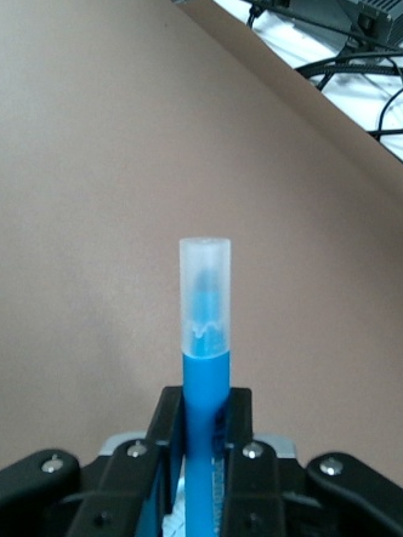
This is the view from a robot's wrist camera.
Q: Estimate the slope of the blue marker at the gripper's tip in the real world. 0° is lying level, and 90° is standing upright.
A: 36 deg
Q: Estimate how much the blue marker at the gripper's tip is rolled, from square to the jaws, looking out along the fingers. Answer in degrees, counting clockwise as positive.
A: 1
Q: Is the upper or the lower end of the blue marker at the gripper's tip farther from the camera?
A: lower
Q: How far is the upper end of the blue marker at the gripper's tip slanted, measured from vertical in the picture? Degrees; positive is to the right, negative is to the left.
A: 0
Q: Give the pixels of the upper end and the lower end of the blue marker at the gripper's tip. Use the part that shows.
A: x=205, y=238 and x=206, y=536
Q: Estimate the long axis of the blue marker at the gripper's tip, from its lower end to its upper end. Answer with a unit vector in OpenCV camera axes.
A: [0.00, -1.00, -0.10]
